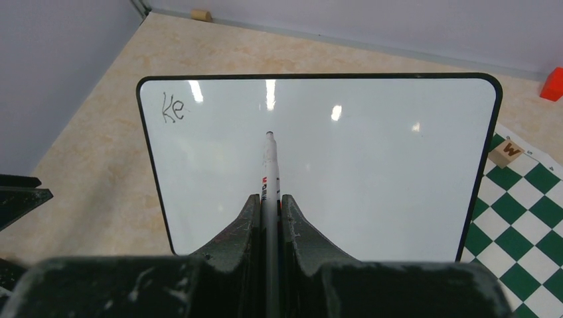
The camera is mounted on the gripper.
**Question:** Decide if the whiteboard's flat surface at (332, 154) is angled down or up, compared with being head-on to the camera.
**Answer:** Down.

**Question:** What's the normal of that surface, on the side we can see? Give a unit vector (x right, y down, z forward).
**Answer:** x=-0.22, y=0.38, z=-0.90

